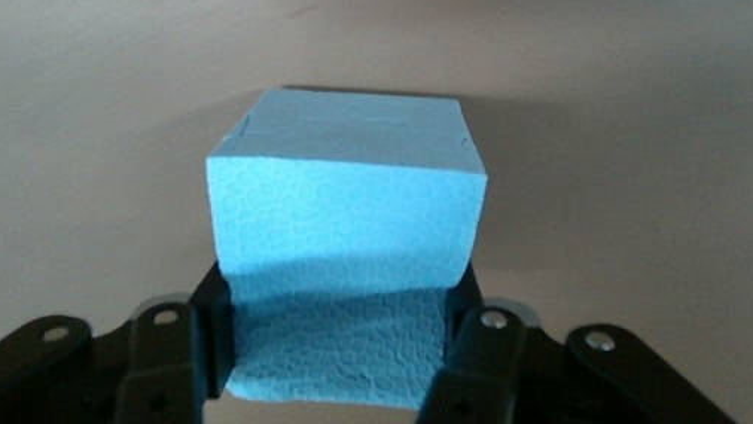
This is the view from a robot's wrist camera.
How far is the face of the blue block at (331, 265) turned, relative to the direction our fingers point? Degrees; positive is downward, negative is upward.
11
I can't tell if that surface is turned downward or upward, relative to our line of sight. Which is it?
Downward
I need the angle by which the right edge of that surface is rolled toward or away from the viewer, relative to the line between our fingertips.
1 degree toward the viewer
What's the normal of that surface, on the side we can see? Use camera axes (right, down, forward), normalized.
[-0.02, 0.50, -0.87]
